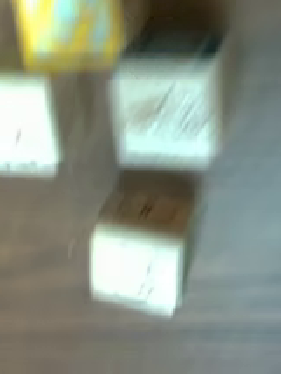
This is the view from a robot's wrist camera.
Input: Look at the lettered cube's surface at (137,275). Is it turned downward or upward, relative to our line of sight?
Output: Downward
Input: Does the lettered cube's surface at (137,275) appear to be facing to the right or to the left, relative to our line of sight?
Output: To the left
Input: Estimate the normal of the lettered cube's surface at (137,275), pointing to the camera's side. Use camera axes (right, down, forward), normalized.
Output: (-0.25, 0.52, -0.82)
